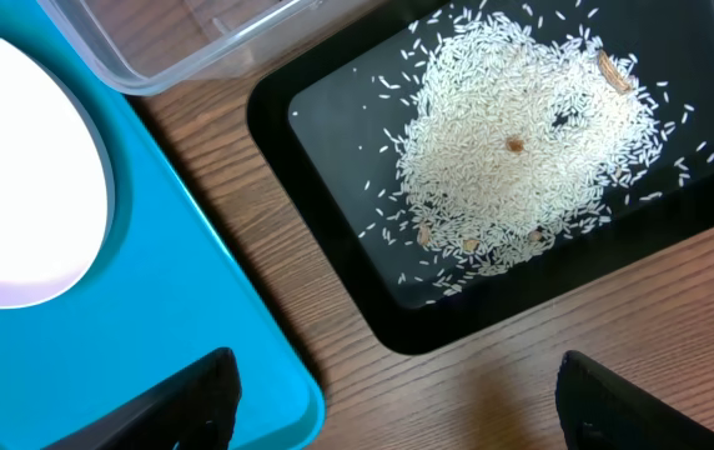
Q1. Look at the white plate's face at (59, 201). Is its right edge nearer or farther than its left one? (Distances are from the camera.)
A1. Nearer.

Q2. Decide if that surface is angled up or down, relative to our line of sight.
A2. Down.

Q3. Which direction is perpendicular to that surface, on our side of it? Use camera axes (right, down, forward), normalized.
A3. (-0.18, 0.27, -0.95)

